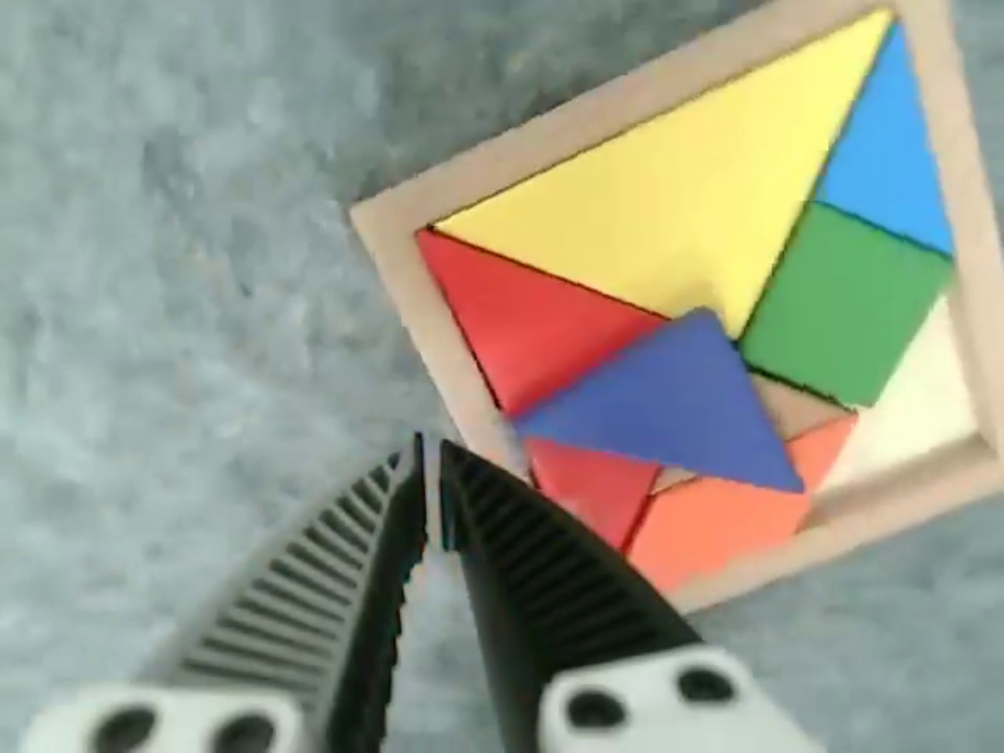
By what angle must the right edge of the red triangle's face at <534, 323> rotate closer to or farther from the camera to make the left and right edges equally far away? turn it 2° closer to the camera
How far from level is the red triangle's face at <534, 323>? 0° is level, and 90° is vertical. 2°
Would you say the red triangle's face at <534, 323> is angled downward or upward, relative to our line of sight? downward
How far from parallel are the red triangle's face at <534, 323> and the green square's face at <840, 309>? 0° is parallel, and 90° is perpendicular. 1°
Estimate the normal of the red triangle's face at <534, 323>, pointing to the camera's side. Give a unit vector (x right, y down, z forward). x=0.00, y=0.32, z=-0.95
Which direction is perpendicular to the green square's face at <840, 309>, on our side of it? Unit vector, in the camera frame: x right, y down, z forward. x=-0.01, y=0.31, z=-0.95
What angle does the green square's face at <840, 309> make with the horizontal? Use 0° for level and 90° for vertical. 1°
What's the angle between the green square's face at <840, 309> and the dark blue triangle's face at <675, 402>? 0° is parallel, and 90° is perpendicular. 0°
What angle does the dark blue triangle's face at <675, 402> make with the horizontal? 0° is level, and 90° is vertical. 1°
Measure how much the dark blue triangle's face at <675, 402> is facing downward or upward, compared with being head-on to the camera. 20° downward
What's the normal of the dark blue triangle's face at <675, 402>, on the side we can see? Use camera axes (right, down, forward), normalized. x=-0.01, y=0.31, z=-0.95
